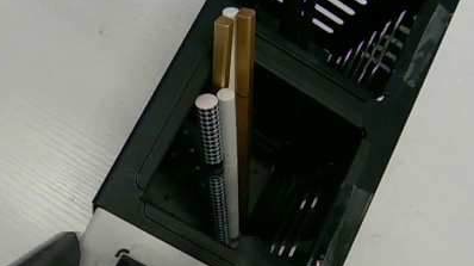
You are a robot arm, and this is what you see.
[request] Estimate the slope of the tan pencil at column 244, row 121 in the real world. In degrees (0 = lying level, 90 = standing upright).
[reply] 53°.
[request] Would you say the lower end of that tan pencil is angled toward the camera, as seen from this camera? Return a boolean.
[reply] False
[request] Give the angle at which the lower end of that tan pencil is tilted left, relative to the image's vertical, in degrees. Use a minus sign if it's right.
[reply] 0
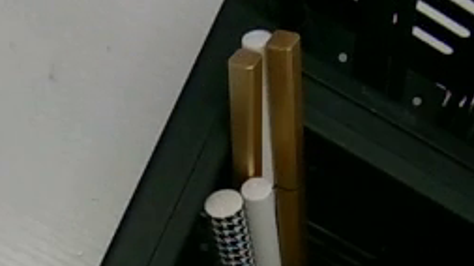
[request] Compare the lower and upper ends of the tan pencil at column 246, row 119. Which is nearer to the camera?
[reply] Upper.
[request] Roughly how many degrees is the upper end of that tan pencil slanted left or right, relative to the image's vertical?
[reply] Left by 1°.
